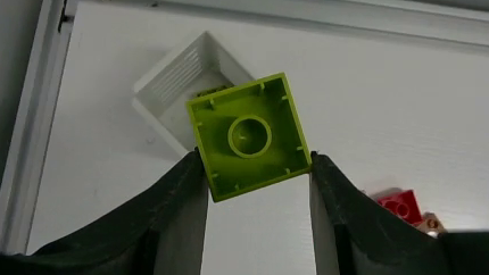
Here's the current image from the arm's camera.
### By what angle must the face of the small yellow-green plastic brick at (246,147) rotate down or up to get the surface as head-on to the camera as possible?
turn it down by 11 degrees

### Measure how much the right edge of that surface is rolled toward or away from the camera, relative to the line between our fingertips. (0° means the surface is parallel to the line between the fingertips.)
away by 4 degrees

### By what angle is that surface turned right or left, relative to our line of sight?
0 degrees

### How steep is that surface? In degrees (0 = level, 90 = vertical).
4 degrees

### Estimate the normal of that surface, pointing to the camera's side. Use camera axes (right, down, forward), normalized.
[-0.01, -0.21, -0.98]

